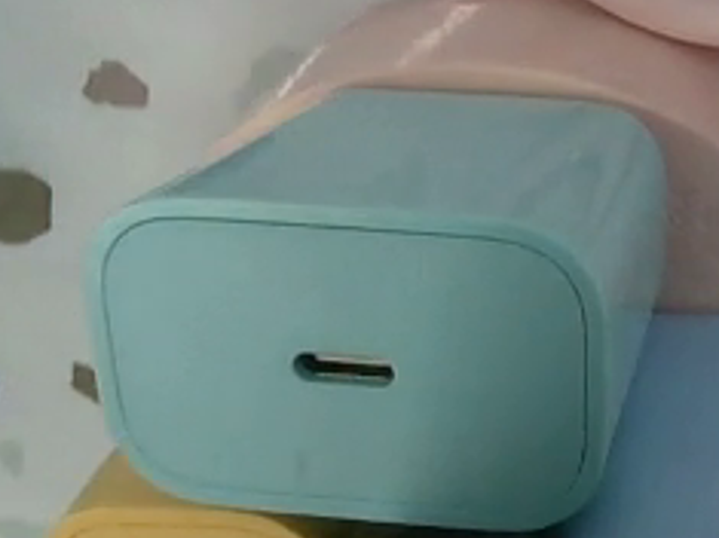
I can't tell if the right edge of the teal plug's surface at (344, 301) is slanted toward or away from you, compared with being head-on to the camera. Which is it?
Toward.
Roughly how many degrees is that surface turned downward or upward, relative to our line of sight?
Down by 22°.
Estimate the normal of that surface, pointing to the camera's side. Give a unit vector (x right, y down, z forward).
x=-0.26, y=0.34, z=-0.90
